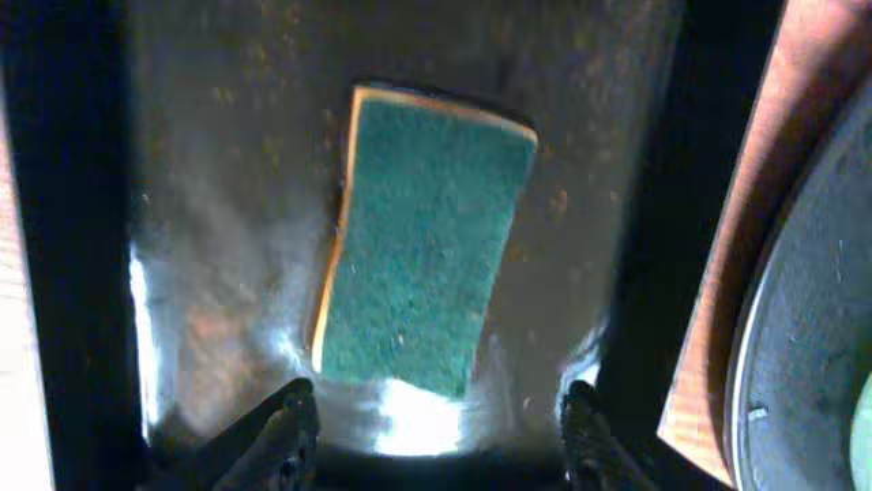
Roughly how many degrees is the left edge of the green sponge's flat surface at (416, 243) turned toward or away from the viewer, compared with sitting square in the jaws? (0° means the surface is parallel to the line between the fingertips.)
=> 4° toward
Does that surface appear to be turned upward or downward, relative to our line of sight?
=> down
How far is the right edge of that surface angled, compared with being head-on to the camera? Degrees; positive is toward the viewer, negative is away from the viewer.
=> -1
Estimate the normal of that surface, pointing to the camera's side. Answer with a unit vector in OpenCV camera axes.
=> [0.06, 0.28, -0.96]
